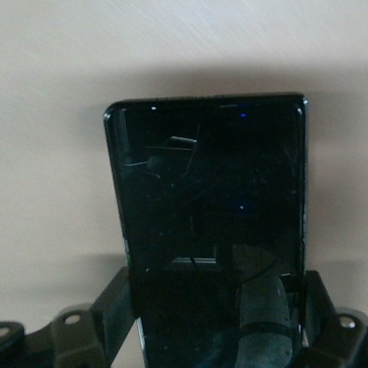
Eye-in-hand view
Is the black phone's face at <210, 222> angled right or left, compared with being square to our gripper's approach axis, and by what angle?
3 deg left.
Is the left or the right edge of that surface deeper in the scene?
Left.
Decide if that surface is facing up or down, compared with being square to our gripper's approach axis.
Down.
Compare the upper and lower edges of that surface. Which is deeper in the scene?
Lower.
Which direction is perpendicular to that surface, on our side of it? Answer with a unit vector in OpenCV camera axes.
(-0.21, 0.34, -0.91)
